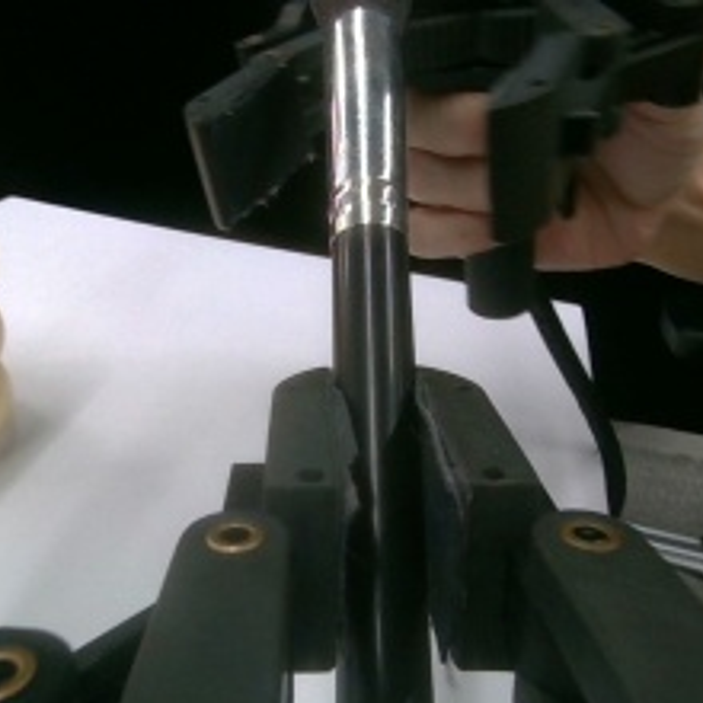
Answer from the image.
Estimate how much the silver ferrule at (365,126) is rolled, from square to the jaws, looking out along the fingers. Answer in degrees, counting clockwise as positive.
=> 2
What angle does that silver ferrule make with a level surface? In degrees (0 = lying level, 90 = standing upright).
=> 41 degrees
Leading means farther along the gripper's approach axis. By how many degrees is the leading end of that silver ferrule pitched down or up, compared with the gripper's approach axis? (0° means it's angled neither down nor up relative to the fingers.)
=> 55 degrees up
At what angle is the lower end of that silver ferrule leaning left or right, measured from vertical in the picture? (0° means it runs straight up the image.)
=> 0 degrees
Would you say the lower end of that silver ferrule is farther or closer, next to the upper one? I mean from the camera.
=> Closer
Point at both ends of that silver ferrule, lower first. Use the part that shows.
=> (365,233) and (365,7)
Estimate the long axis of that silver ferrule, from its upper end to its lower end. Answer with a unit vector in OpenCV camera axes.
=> x=0.00, y=0.94, z=-0.34
